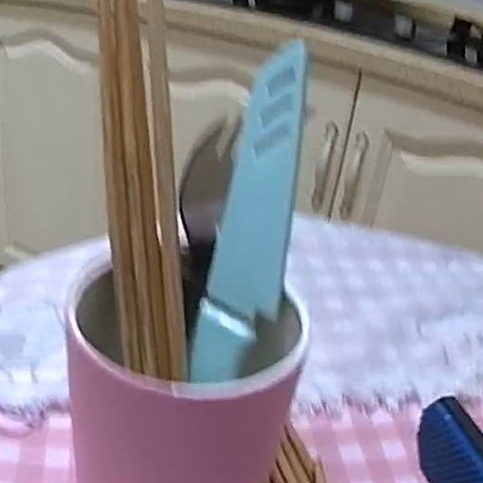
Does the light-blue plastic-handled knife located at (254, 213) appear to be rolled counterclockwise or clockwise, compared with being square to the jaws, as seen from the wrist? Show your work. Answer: Ends: upper (288, 37); lower (216, 389)
Axis, lower to upper (right, down, forward): (0.21, -0.98, -0.06)
Fingers: (-0.10, -0.26, 0.96)
Result: clockwise
